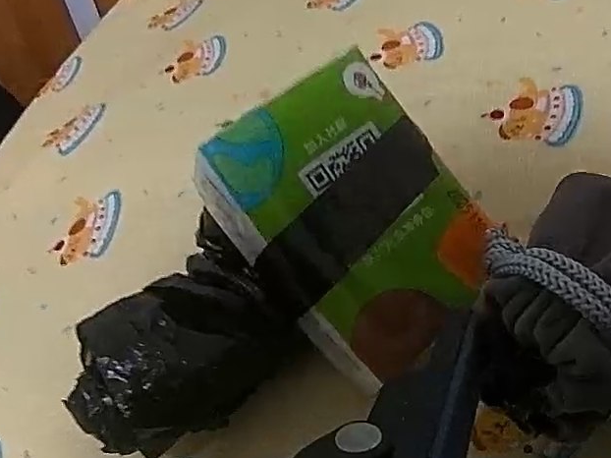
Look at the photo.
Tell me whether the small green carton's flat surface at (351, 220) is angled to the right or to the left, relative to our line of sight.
right

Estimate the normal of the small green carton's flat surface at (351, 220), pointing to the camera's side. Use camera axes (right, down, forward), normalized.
(0.19, -0.17, -0.97)

